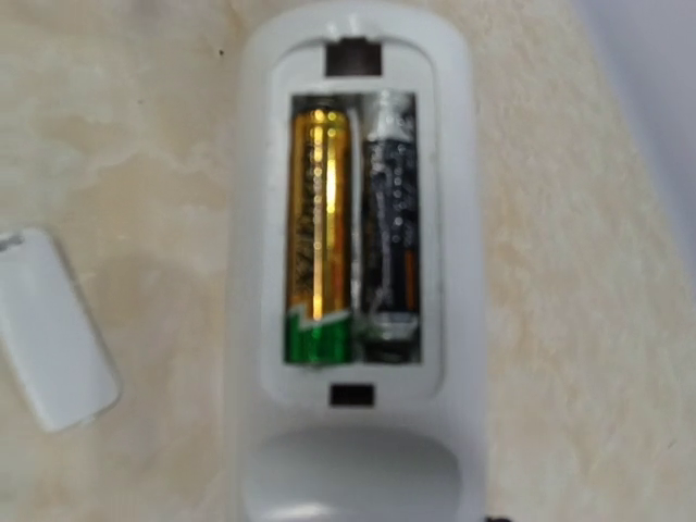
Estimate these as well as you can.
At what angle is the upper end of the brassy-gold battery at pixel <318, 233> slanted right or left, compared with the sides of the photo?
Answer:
right by 1 degree
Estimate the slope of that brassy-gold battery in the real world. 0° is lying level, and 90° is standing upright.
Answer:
8 degrees
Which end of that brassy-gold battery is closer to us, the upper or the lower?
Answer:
lower
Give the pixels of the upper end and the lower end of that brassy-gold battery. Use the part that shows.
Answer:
<320, 100> and <317, 364>
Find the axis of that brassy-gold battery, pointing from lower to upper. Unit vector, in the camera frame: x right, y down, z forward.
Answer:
(0.00, -0.98, 0.20)
